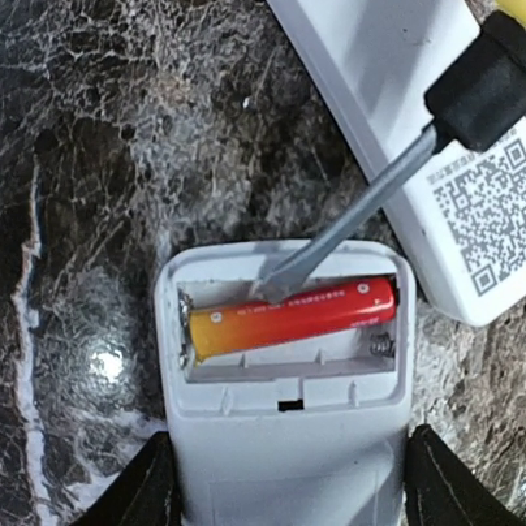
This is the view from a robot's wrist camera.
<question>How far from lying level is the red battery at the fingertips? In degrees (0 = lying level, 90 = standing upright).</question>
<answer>3 degrees</answer>
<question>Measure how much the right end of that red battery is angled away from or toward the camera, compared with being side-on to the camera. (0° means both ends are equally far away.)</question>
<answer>3 degrees away</answer>
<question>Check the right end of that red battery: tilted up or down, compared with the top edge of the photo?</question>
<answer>up</answer>
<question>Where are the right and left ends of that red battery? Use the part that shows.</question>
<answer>(x=395, y=294) and (x=190, y=340)</answer>
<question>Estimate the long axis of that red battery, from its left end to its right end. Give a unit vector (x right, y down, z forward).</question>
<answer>(0.98, -0.21, 0.00)</answer>
